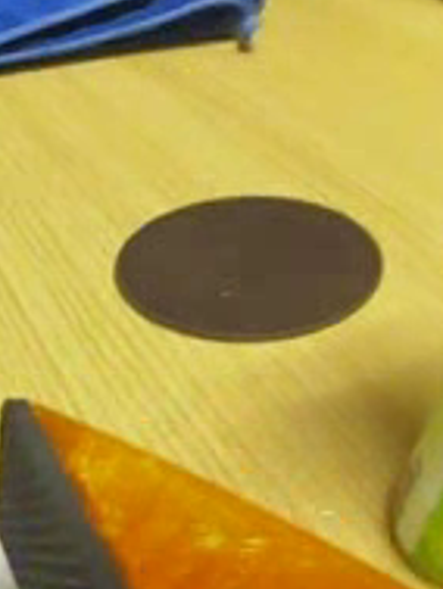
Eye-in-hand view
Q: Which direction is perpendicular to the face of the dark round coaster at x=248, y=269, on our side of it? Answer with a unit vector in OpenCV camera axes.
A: x=-0.05, y=-0.79, z=-0.61
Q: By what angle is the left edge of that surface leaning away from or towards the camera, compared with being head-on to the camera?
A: Away by 4 degrees
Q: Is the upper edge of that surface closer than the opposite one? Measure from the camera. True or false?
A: False
